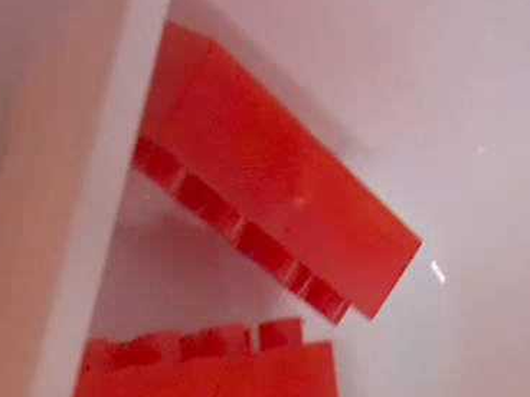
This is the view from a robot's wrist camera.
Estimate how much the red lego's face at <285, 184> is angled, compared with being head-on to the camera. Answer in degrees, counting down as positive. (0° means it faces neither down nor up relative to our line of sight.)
10

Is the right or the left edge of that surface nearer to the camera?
Left.

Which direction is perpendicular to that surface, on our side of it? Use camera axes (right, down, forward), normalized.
x=0.51, y=0.15, z=-0.85

